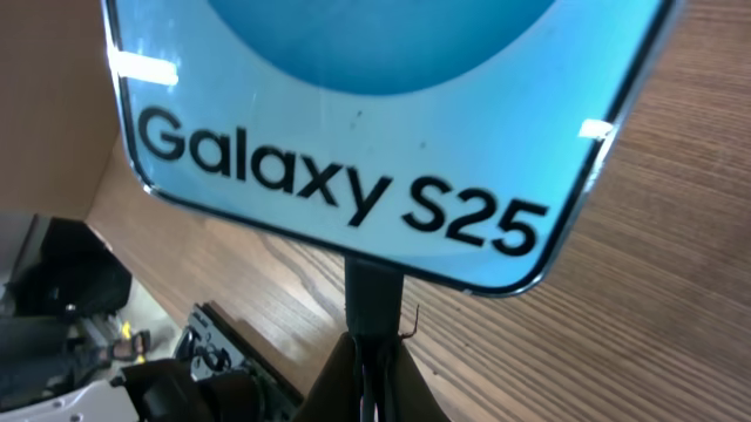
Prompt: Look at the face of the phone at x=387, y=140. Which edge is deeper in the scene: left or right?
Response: left

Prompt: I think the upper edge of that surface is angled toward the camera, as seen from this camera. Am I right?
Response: yes

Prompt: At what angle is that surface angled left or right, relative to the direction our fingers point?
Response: left by 14 degrees

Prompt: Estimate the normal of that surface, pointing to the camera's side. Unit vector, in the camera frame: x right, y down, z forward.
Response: x=-0.23, y=0.38, z=-0.90

